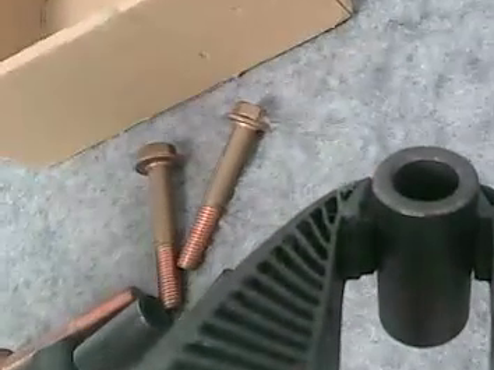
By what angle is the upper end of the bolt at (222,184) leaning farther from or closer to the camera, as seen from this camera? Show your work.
Ends: upper (257,105); lower (185,269)
Axis, lower to upper (right, down, forward): x=0.36, y=-0.93, z=0.01
Result: 0 deg
